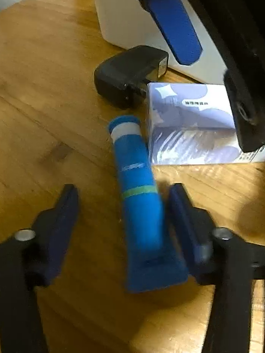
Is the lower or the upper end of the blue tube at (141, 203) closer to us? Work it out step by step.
Ends: upper (121, 116); lower (160, 289)
Axis, lower to upper (right, down, forward): x=-0.19, y=-0.87, z=0.46
Result: The lower end.
